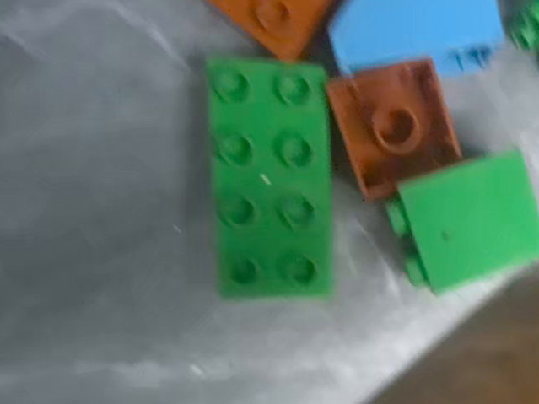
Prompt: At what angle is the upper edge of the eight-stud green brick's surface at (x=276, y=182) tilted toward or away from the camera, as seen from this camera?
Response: Away by 4°

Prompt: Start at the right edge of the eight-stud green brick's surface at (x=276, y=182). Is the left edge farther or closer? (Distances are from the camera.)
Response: Farther

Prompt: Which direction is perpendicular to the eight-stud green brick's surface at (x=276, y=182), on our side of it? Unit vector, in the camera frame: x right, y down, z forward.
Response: [-0.18, -0.04, -0.98]

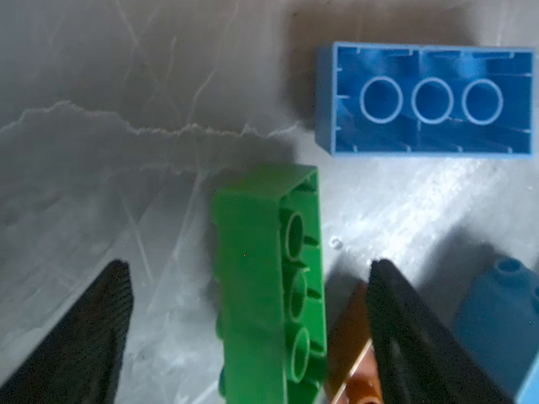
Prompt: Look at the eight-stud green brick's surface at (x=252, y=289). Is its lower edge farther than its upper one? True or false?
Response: True

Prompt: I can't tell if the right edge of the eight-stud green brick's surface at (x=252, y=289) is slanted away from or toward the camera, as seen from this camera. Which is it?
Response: Toward

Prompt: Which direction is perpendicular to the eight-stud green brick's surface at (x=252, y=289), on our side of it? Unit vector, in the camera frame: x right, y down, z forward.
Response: [-0.50, 0.32, -0.81]

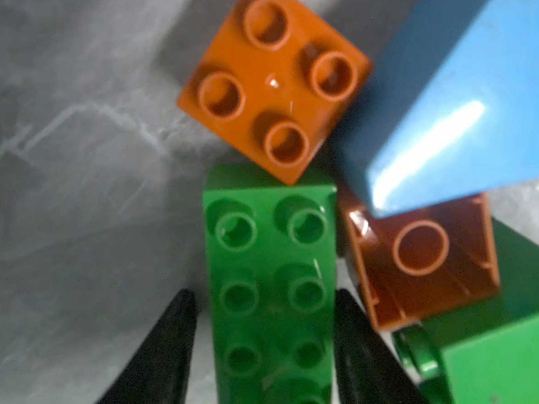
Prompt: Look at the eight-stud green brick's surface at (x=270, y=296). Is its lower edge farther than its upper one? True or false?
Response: True

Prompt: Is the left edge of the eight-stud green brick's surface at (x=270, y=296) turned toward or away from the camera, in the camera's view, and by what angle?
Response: Toward by 4°

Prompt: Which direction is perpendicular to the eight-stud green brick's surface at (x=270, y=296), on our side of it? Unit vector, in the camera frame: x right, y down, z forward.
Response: [0.05, 0.38, -0.92]

